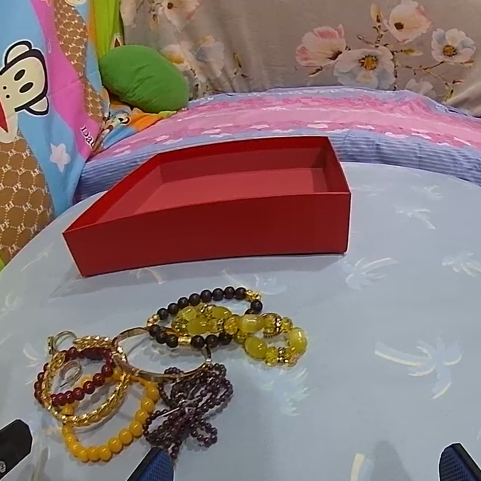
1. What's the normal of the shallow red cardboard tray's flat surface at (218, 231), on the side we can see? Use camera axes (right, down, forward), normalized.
(-0.10, 0.52, -0.85)
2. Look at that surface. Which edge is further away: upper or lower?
lower
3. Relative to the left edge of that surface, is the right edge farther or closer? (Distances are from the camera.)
closer
